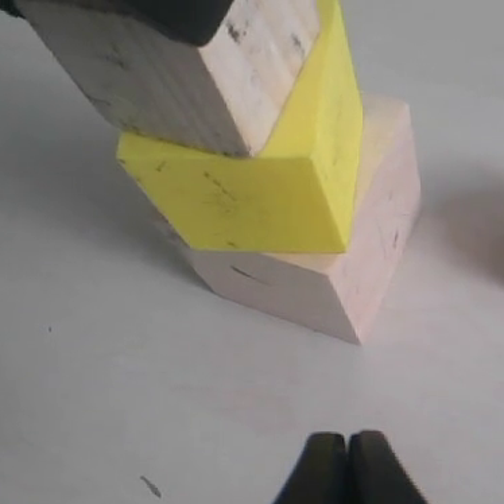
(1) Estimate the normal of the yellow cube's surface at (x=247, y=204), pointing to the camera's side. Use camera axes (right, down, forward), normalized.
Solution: [-0.19, 0.88, -0.43]
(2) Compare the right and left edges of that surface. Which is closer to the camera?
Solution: Right.
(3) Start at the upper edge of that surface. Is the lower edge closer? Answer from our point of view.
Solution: No.
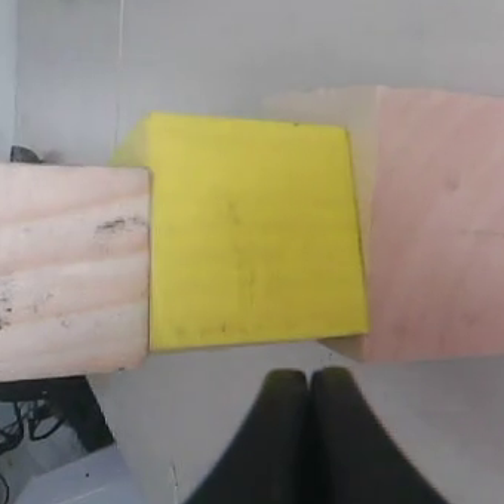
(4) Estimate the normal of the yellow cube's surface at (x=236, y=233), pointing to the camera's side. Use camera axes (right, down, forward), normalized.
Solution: [0.36, 0.08, -0.93]
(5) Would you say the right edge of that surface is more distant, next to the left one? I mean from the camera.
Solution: Yes.
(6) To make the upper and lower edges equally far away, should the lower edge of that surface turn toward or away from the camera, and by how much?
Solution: Turn it toward the camera by 4 deg.
